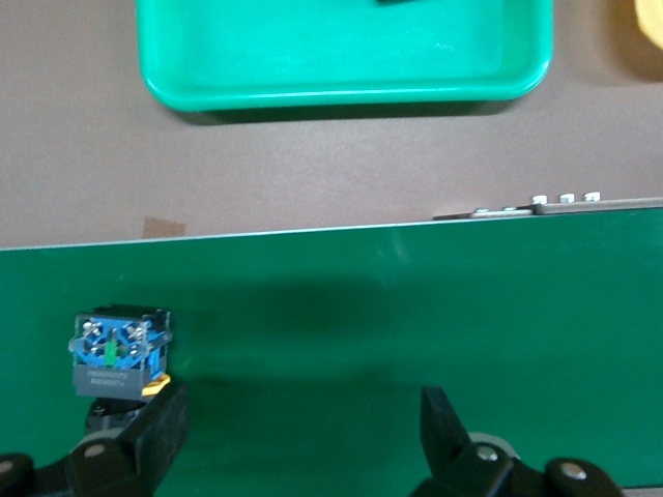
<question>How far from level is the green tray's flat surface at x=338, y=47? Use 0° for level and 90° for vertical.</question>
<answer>1°</answer>
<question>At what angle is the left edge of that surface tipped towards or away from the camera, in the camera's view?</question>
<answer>0°</answer>
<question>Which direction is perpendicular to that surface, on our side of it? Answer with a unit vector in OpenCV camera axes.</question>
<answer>[-0.02, 0.06, -1.00]</answer>
